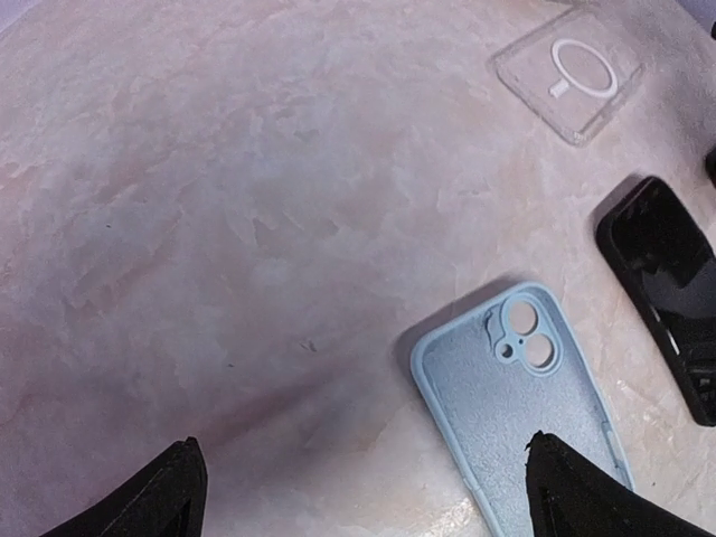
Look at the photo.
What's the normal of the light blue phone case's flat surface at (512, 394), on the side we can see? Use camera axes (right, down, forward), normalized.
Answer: [0.04, -0.25, -0.97]
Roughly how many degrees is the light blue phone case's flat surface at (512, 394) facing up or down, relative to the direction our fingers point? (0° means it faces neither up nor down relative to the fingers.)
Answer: up by 40 degrees
